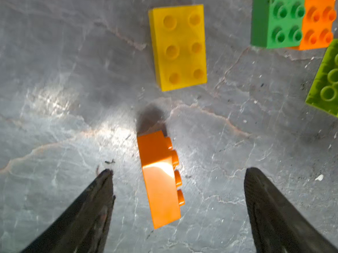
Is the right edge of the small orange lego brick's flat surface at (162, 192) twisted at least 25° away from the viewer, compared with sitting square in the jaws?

No.

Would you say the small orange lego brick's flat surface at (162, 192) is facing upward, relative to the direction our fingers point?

Yes.

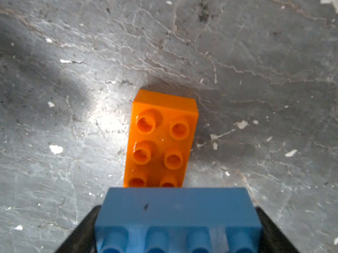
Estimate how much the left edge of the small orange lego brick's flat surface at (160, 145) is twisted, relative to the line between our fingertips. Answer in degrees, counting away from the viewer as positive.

-2

